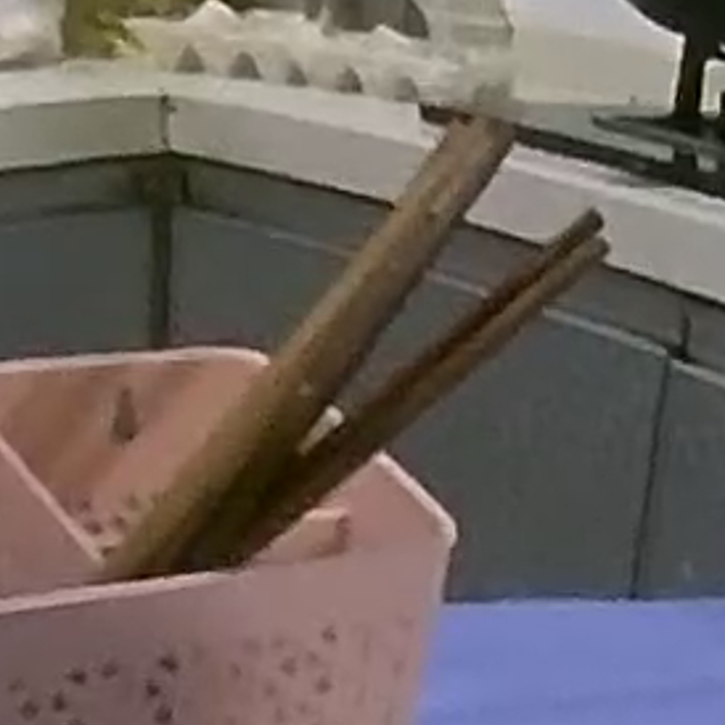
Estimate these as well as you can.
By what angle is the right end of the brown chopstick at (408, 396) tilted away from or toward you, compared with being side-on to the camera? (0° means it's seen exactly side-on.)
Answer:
2 degrees toward me
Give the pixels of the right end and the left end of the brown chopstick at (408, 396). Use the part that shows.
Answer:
(604, 224) and (206, 568)
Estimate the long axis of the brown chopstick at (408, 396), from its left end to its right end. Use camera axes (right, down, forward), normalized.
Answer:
[0.76, -0.65, -0.03]
